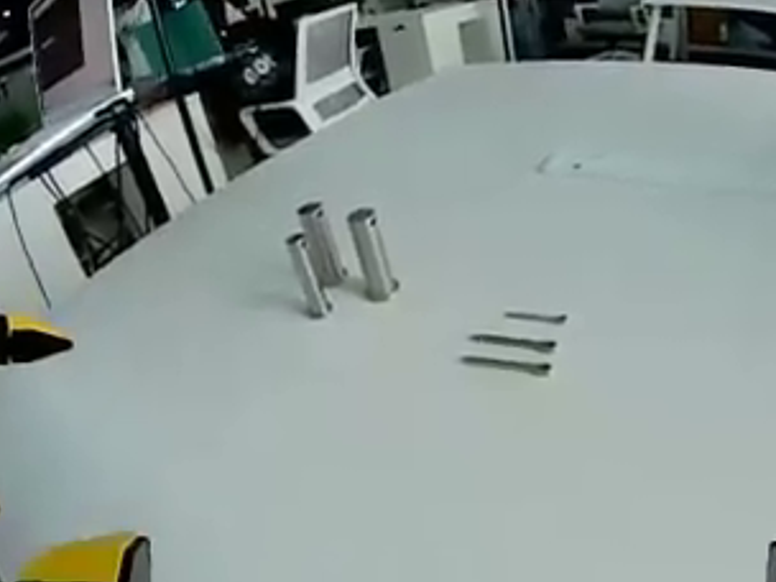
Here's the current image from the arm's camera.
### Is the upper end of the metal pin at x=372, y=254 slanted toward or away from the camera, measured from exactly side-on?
Toward the camera.

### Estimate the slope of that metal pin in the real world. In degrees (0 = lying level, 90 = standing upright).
88°.

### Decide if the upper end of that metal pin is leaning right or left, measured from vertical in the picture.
Left.

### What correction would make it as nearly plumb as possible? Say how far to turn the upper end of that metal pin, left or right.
0°.

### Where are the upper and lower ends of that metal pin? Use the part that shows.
x=359, y=209 and x=385, y=300

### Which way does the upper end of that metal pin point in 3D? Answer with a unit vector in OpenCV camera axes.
(-0.24, -0.84, -0.48)

